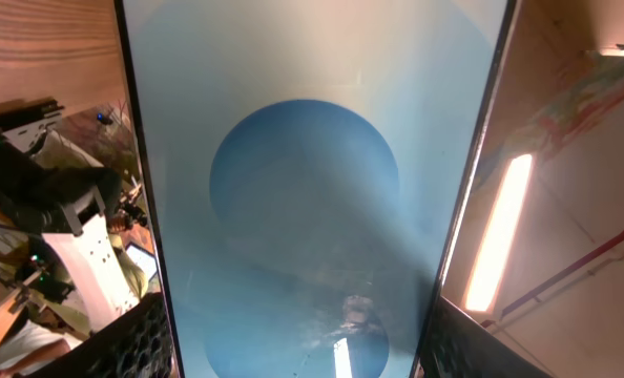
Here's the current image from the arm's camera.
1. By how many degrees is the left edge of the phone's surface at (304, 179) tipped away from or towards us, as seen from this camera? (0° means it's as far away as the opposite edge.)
0 degrees
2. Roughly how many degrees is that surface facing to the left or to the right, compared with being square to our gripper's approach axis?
1 degree to the left
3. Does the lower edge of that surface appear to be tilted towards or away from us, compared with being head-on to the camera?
away from us
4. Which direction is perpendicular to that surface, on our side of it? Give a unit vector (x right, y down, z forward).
(0.02, 0.40, -0.91)
